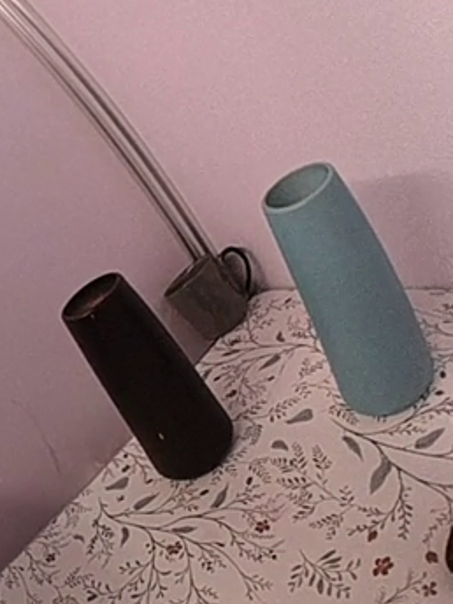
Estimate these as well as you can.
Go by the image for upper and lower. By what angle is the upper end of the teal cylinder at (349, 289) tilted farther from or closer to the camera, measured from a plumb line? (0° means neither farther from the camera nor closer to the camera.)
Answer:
Farther by 1°
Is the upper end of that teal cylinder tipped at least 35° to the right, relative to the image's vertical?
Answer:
No
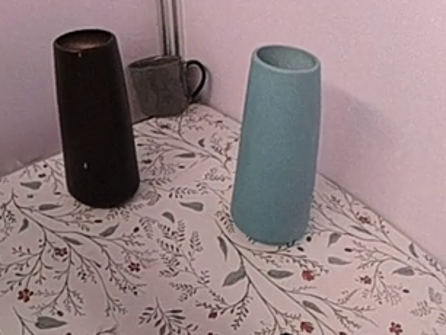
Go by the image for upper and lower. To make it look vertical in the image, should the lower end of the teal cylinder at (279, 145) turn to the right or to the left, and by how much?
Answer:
Turn it right by 8°
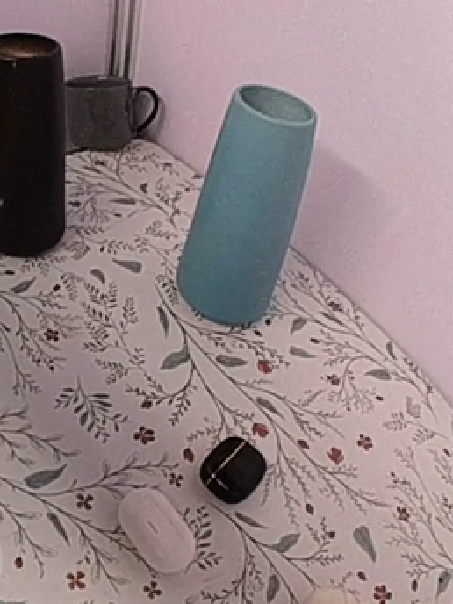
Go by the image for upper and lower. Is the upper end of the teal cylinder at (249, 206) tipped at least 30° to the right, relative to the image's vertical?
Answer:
No
